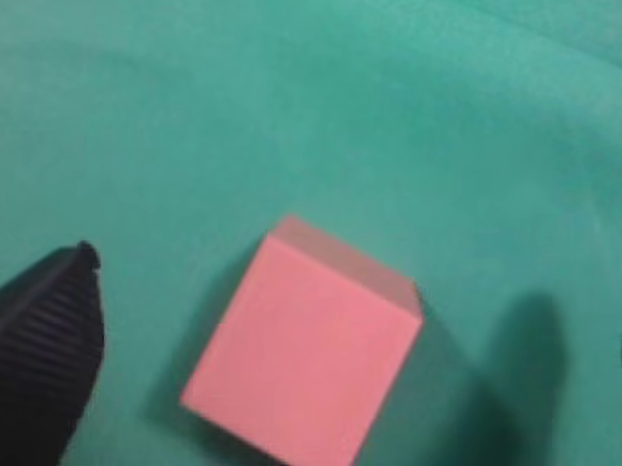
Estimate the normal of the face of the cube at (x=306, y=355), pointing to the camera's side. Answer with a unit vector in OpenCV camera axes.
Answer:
[-0.07, 0.05, -1.00]
